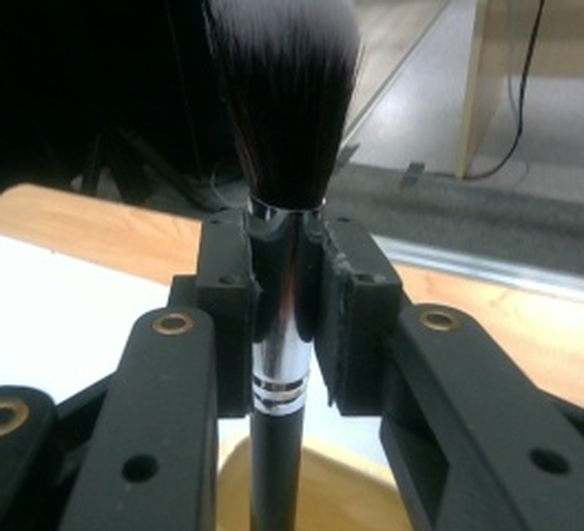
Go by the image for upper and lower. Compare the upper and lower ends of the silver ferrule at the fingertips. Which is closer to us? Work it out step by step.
Ends: lower 282,415; upper 289,200
Axis, upper to lower (right, down, forward): [-0.03, 0.94, 0.33]
Result: the upper end

